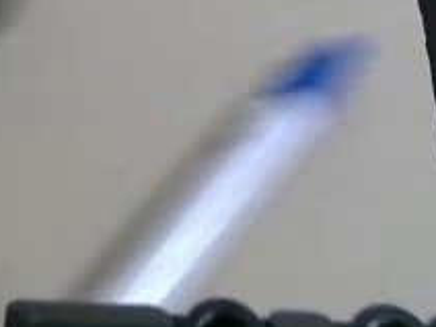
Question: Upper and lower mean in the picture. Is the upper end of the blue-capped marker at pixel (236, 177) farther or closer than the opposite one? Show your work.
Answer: Ends: upper (362, 34); lower (103, 326)
Axis, lower to upper (right, down, forward): (0.56, -0.59, 0.58)
Result: farther

